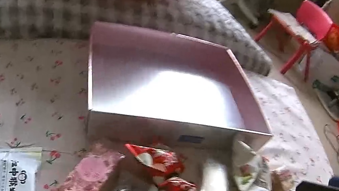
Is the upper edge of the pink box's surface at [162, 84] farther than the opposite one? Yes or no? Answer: yes
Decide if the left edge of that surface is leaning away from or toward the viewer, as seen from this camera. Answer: toward
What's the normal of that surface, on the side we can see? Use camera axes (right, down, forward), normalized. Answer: (0.35, -0.68, -0.64)
